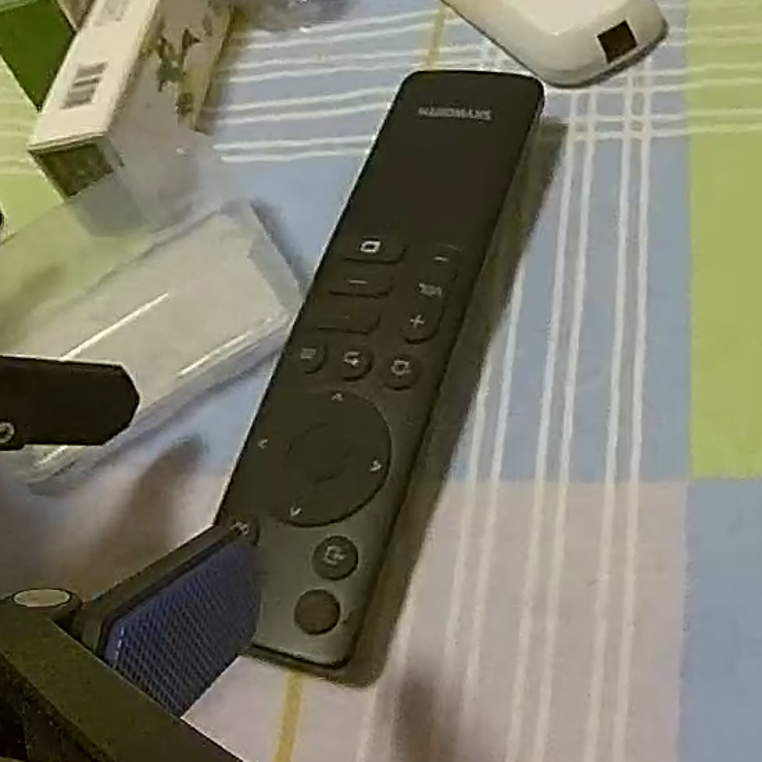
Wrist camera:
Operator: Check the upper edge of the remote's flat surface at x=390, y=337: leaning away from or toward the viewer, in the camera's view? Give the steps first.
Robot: Normal (right, down, forward): (-0.28, -0.50, -0.82)
Result: away
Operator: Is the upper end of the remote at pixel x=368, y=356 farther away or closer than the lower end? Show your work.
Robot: Ends: upper x=478, y=58; lower x=269, y=656
Axis, lower to upper (right, down, forward): (0.29, -0.86, 0.42)
Result: farther away
